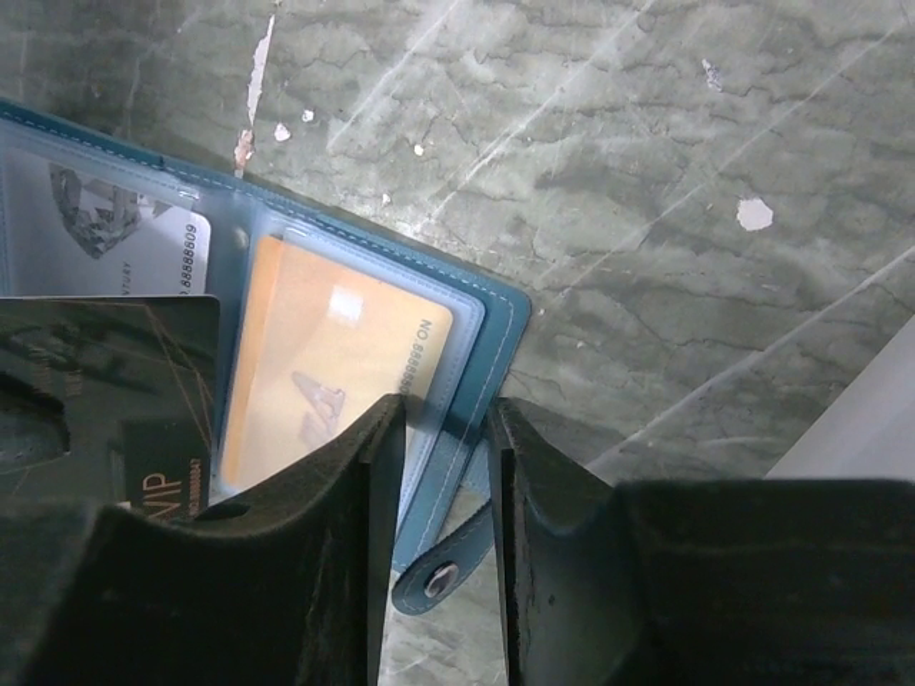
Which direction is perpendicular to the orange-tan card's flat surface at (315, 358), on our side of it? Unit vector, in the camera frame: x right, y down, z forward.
x=-0.24, y=0.37, z=-0.90
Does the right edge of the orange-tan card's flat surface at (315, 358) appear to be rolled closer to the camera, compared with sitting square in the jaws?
Yes.
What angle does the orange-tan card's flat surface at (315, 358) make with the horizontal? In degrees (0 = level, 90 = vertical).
2°.
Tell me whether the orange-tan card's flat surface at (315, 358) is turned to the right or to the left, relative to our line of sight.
Left.
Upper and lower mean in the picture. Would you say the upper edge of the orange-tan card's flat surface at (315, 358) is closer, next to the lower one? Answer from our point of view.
Yes.
